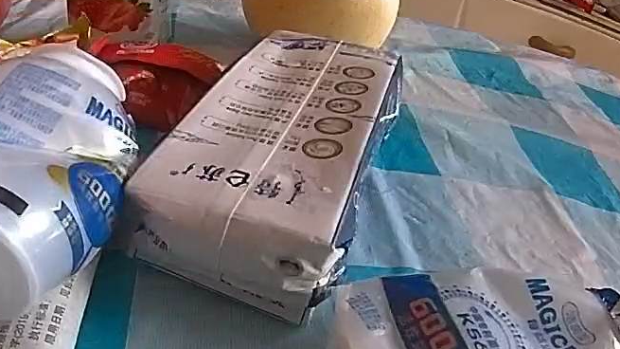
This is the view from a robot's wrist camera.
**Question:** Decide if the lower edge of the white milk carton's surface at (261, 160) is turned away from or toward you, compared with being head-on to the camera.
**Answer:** Toward me

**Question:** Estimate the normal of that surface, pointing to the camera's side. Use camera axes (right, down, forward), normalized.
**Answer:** (0.11, -0.83, -0.55)

